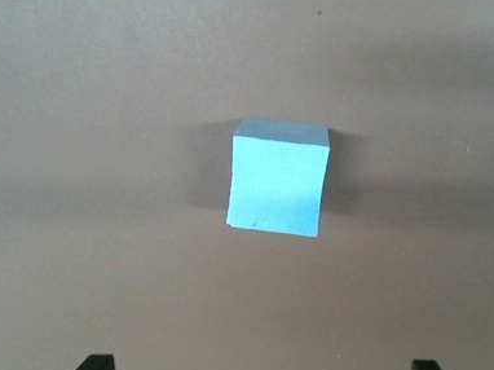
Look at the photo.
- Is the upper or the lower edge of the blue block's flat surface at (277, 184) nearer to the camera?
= upper
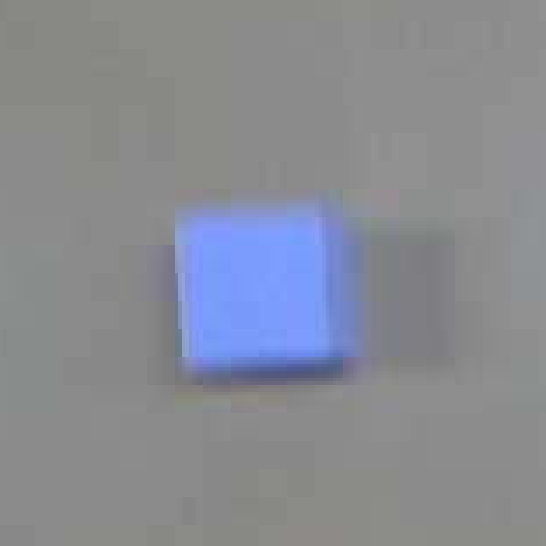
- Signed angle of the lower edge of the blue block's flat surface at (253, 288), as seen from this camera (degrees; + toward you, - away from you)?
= 3
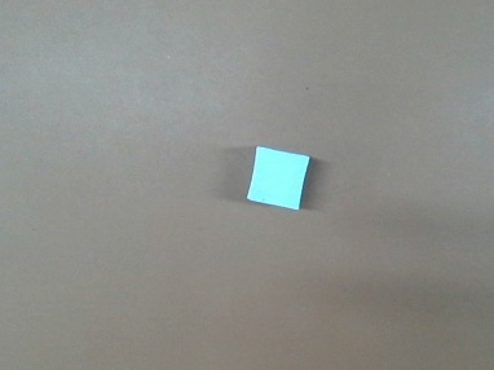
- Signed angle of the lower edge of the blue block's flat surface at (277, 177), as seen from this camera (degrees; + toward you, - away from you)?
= -4
